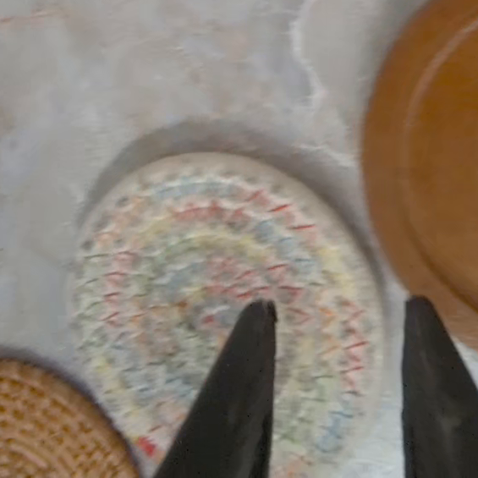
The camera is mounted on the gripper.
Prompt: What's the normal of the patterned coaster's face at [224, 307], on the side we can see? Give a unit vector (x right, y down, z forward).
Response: (-0.36, 0.43, -0.82)

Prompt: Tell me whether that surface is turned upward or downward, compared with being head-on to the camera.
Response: Downward

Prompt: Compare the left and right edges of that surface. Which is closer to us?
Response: The right edge

